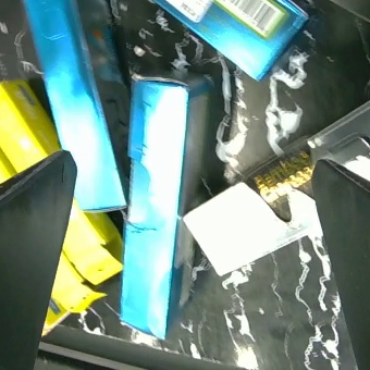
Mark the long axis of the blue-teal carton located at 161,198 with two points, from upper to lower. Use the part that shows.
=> 172,74 and 149,337
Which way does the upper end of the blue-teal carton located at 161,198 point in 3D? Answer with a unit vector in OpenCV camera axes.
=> (0.09, -0.92, -0.38)
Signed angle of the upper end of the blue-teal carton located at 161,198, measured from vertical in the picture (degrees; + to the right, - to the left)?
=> 5
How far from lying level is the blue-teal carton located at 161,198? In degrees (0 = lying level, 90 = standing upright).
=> 0 degrees
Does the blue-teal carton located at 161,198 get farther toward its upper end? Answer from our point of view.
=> nope
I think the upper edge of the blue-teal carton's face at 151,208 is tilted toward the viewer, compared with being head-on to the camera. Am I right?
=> yep
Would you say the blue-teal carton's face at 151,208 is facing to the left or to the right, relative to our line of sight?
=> to the left
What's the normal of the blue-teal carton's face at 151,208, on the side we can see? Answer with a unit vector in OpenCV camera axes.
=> (-0.41, 0.31, -0.85)
